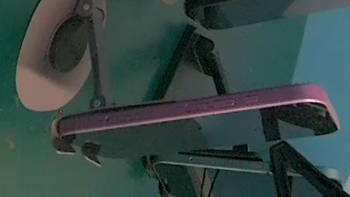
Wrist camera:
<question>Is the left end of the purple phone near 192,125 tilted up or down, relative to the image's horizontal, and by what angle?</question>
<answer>7 deg down.</answer>
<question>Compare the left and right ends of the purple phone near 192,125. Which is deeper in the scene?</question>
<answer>Left.</answer>
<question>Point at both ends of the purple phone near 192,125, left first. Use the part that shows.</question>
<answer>53,143 and 334,107</answer>
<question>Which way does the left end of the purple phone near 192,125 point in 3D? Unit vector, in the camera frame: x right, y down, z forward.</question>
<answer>x=-0.95, y=0.13, z=0.29</answer>
